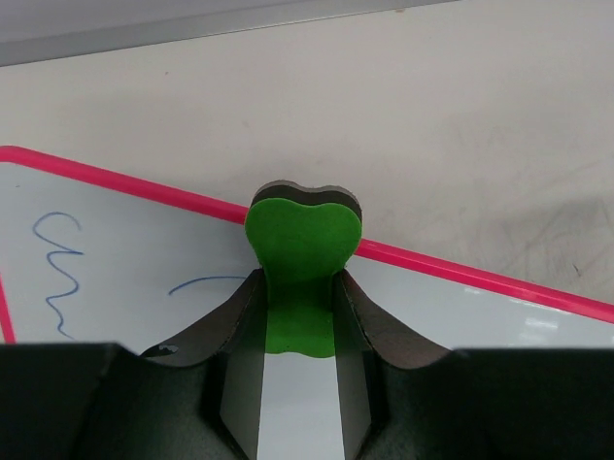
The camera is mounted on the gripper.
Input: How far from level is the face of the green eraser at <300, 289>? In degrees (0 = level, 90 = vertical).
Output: 32 deg.
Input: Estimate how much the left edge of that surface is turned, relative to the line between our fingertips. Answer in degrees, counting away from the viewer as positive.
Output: 1
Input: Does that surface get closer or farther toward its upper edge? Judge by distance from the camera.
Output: Closer.
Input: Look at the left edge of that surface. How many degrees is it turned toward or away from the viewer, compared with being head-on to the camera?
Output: 2 deg away from the viewer.
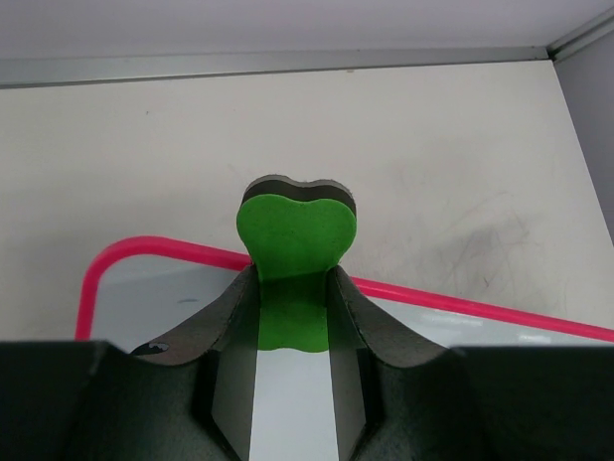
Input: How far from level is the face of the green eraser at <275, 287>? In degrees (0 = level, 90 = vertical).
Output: 42 deg.
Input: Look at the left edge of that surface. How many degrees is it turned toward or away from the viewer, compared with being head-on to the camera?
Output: 2 deg toward the viewer.
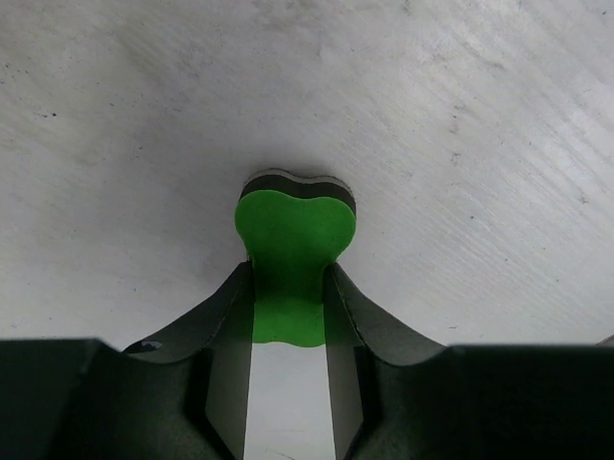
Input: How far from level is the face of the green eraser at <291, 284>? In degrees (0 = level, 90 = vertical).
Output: 0 deg.
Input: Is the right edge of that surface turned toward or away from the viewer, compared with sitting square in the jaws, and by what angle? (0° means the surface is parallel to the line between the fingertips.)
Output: 1 deg toward the viewer.
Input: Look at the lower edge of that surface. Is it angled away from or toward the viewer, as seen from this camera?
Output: Away from the viewer.
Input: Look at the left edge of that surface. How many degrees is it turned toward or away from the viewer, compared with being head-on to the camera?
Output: 2 deg away from the viewer.
